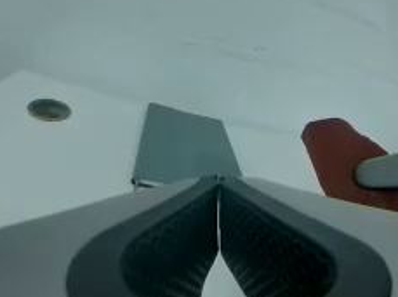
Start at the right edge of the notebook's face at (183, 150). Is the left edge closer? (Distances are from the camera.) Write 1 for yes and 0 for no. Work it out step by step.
Normal (right, down, forward): (0.30, -0.80, -0.51)
Result: 1
